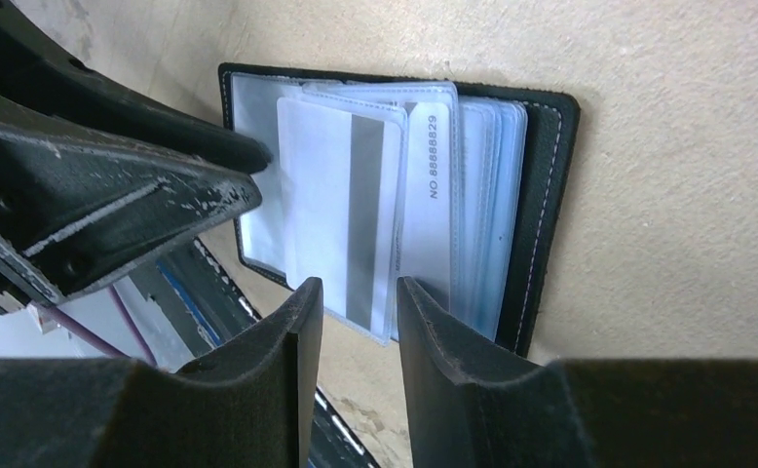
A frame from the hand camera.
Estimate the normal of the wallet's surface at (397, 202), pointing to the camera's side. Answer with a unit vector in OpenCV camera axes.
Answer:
x=-0.61, y=0.33, z=-0.72
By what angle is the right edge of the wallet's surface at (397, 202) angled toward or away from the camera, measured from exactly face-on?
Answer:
Toward by 37 degrees
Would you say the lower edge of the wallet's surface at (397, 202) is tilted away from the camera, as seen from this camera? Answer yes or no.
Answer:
Yes
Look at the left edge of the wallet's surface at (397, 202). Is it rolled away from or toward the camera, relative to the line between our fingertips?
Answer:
Away
